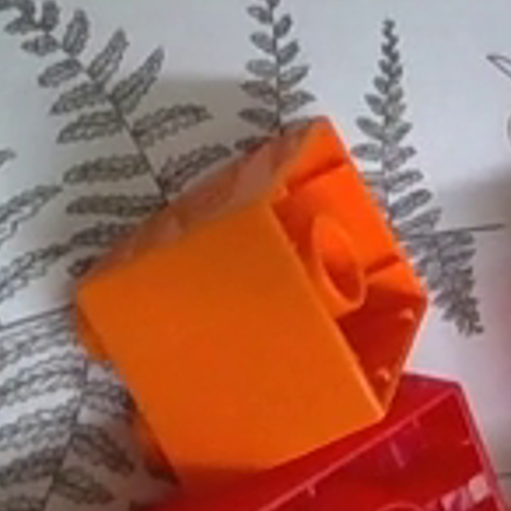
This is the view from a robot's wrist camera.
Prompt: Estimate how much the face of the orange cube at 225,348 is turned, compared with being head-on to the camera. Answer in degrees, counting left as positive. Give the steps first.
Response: Normal (right, down, forward): [-0.31, 0.37, -0.88]
Result: 21

